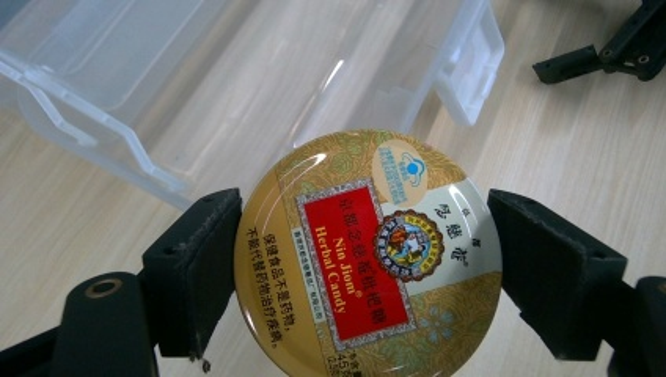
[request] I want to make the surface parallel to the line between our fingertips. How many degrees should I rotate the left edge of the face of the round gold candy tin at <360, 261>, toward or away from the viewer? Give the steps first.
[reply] Normal (right, down, forward): (0.00, -0.13, -0.99)
Line between the fingertips: (1.00, 0.01, 0.00)
Result: 0 degrees.
